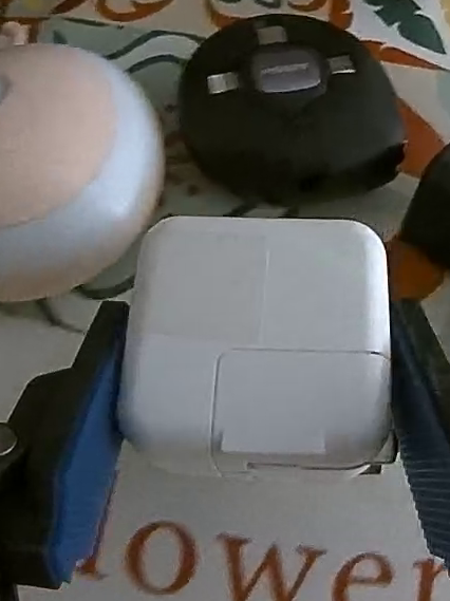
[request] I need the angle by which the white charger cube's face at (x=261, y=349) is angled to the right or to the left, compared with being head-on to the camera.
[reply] 1 degree to the left
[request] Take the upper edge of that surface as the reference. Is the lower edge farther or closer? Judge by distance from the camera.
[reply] Closer
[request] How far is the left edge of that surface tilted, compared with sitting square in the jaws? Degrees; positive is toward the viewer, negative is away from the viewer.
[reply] -1
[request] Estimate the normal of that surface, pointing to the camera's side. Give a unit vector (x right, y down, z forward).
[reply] x=-0.06, y=-0.38, z=-0.92
